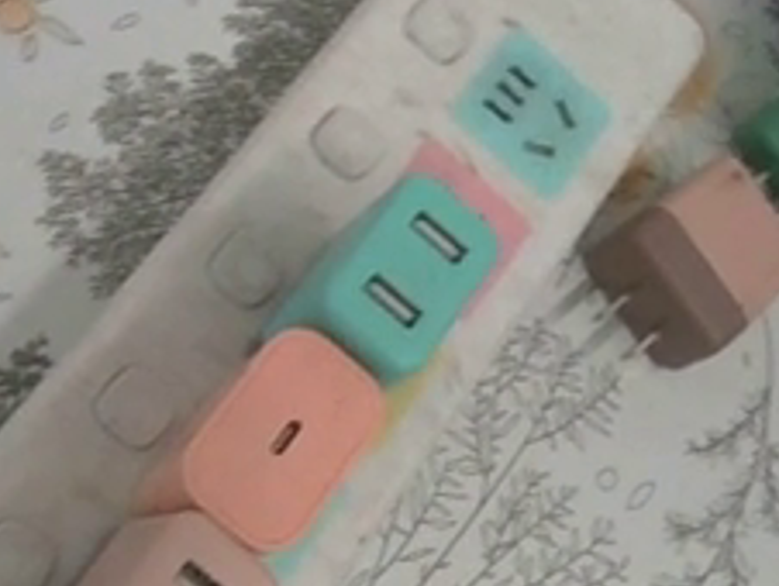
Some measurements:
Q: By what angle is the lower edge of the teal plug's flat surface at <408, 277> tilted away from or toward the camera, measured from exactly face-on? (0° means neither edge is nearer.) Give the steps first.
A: Normal (right, down, forward): (0.42, -0.29, -0.86)
Result: 19° toward
